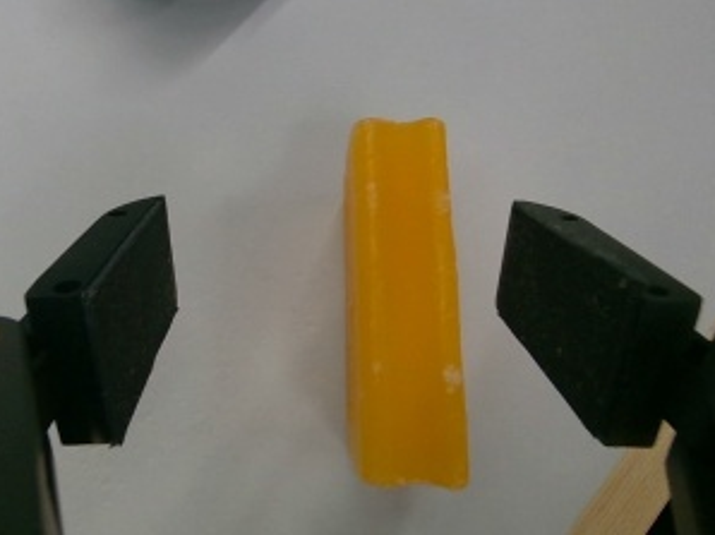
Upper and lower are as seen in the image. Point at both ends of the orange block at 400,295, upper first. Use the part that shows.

390,116 and 411,487

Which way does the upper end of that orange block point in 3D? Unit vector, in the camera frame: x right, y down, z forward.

(-0.04, -0.98, 0.17)

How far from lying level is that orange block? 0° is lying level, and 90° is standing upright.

2°.

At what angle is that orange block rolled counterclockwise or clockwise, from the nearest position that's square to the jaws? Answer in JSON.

{"direction": "counterclockwise", "degrees": 1}

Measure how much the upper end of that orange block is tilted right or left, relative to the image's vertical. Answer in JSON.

{"direction": "left", "degrees": 3}

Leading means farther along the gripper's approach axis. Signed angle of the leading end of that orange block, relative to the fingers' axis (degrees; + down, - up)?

-60

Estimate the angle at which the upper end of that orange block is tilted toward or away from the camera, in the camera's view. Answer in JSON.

{"direction": "away", "degrees": 8}

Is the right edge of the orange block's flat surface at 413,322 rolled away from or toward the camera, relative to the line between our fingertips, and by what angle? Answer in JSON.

{"direction": "toward", "degrees": 4}

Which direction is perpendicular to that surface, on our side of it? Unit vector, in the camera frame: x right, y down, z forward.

(0.03, -0.17, -0.98)

